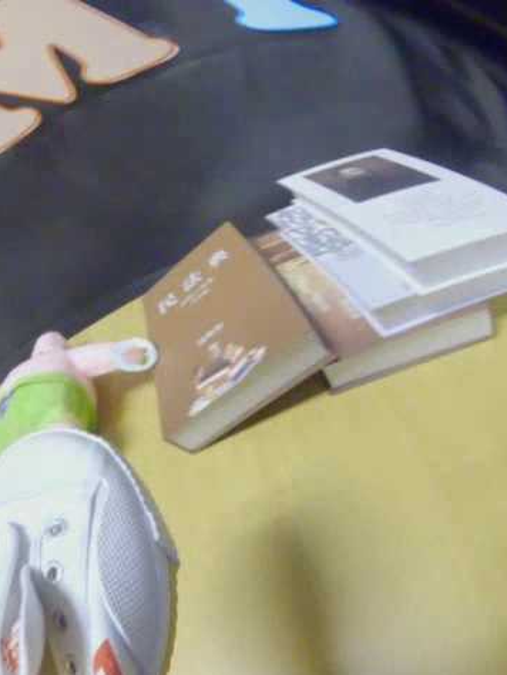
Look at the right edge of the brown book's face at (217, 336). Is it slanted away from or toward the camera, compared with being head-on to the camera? Toward the camera
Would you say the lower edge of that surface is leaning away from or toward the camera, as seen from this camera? Toward the camera
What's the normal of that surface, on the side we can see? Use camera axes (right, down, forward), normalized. x=-0.65, y=-0.52, z=-0.55
